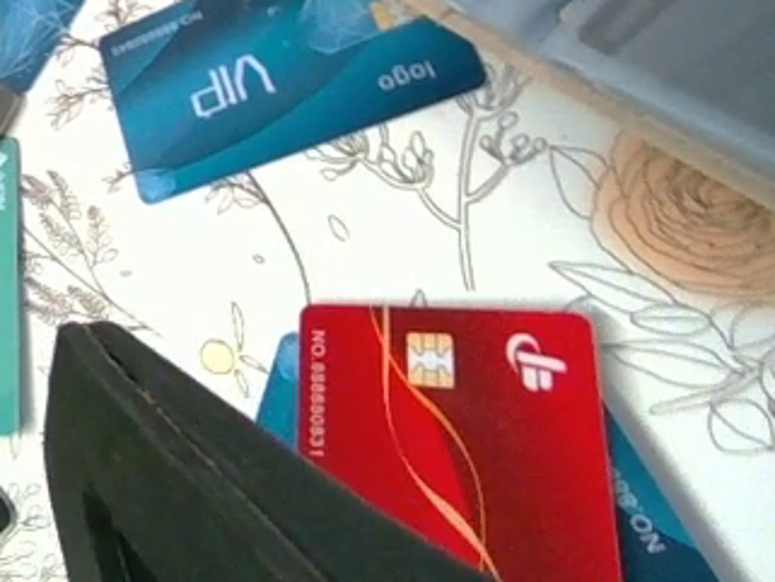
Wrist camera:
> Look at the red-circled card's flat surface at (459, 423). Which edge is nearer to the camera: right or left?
Right
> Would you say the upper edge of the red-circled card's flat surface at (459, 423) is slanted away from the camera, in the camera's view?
Yes
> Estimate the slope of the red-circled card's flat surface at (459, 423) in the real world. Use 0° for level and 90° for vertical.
4°
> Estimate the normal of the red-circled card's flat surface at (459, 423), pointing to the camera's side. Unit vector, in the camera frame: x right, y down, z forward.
x=-0.29, y=-0.25, z=-0.92
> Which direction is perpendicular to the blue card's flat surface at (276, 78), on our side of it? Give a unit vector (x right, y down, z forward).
x=-0.26, y=-0.19, z=-0.95
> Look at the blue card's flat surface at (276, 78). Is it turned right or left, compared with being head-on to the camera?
Left
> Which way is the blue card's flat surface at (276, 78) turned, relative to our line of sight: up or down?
Up
